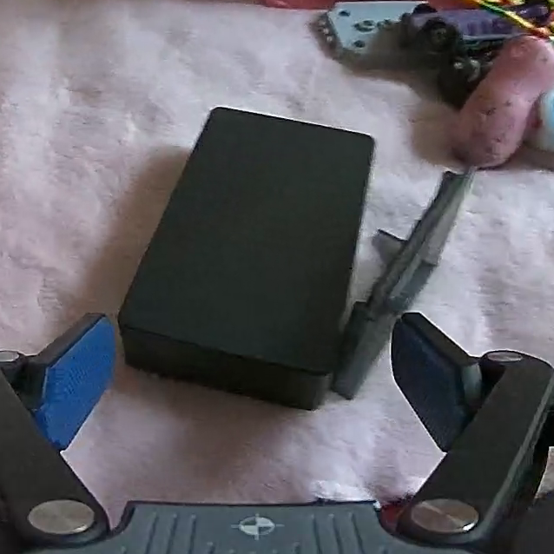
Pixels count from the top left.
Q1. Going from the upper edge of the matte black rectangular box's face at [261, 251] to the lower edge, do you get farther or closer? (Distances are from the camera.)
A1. Closer.

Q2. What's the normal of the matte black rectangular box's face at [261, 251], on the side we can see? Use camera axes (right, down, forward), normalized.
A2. [0.05, -0.55, -0.84]

